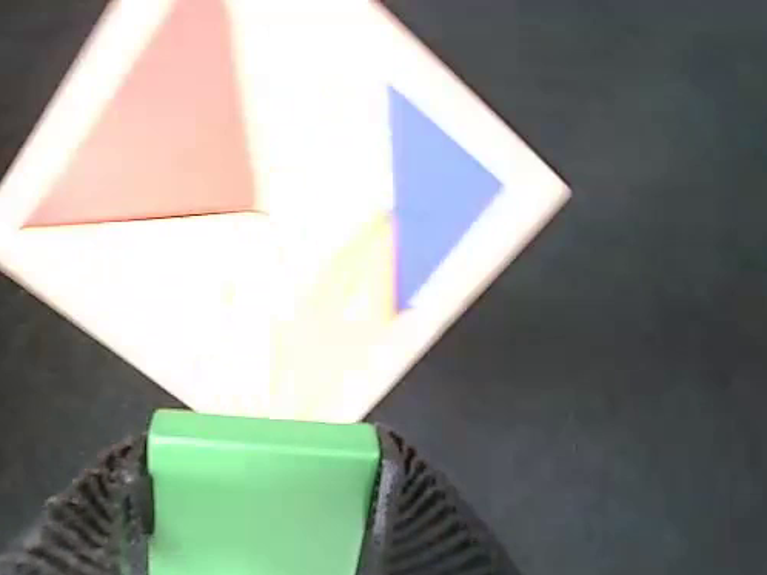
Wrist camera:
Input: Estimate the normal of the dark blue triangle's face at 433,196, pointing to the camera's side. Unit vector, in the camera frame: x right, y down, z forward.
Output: [0.17, 0.23, -0.96]
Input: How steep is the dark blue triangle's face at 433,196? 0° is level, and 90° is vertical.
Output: 2 degrees
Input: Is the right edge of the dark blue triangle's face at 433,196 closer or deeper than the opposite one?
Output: deeper
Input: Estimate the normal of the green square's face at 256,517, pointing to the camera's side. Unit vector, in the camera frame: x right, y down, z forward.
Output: [0.13, 0.40, -0.90]
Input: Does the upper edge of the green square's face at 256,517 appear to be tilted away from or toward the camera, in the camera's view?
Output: toward
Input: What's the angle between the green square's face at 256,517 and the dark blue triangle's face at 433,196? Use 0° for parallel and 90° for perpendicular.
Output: 11 degrees
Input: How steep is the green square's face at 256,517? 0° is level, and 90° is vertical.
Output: 11 degrees
